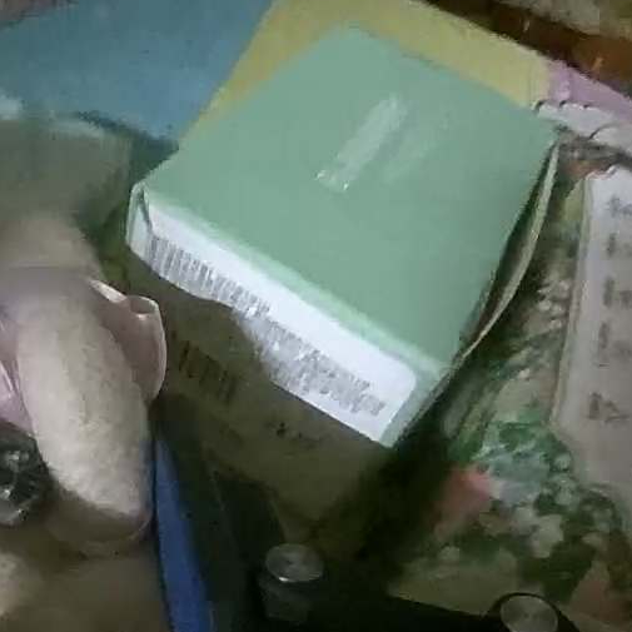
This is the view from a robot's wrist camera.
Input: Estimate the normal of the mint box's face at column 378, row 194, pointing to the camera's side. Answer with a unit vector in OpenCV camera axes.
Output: (0.24, -0.61, -0.76)
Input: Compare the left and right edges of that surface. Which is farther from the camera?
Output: the right edge
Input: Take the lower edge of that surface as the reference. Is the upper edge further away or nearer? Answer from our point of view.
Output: further away
